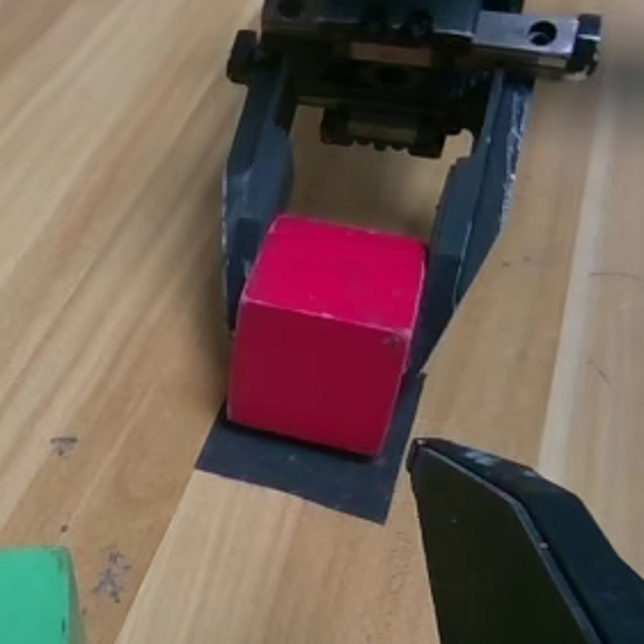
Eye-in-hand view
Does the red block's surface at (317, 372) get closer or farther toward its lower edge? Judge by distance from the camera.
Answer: Farther
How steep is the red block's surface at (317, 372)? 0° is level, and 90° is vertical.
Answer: 85°
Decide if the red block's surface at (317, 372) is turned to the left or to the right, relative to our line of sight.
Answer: Left
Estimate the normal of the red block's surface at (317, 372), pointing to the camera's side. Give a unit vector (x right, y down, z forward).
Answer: x=-0.23, y=0.59, z=-0.78
